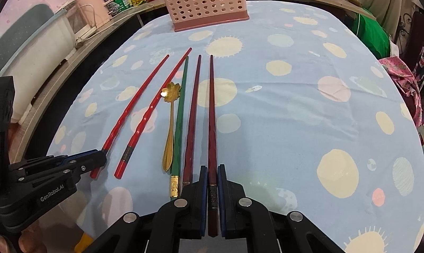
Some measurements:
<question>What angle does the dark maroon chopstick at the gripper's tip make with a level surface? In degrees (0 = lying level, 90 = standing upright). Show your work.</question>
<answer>Ends: lower (x=213, y=237); upper (x=211, y=55)
Axis, upper to lower (right, down, forward): [0.01, 0.75, -0.66]
Up: [-0.21, -0.55, -0.81]
Result: 6°</answer>
